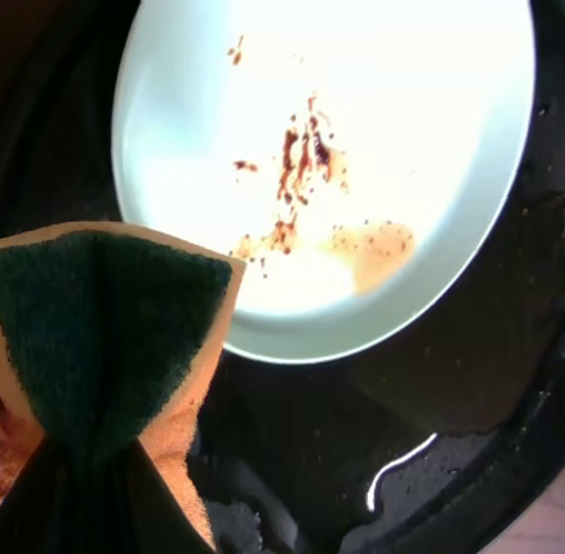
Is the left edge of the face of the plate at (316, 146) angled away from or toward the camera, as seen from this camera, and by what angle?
toward the camera by 37°
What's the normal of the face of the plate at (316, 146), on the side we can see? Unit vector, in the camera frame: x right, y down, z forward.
x=0.56, y=0.29, z=-0.78
